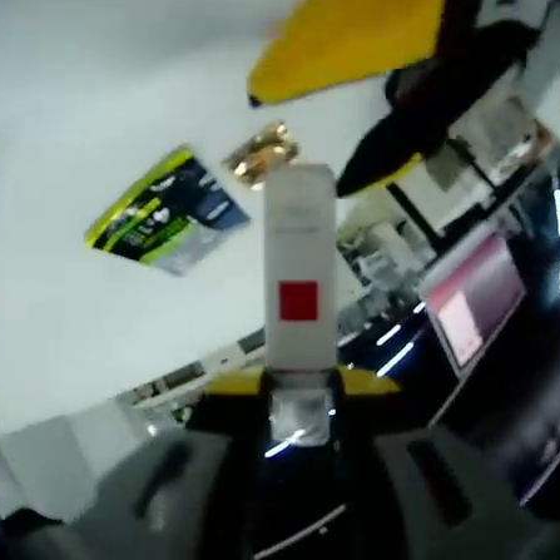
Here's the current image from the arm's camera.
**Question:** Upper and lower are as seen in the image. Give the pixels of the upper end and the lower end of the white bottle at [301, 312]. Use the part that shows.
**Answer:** [298, 164] and [304, 457]

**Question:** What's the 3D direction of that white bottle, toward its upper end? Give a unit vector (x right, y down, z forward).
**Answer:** [-0.03, -1.00, -0.09]

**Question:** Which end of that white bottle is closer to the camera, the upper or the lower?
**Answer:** upper

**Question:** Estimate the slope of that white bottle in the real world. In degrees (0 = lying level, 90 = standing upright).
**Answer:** 54°

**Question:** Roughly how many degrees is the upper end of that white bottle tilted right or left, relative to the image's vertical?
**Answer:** 1° left

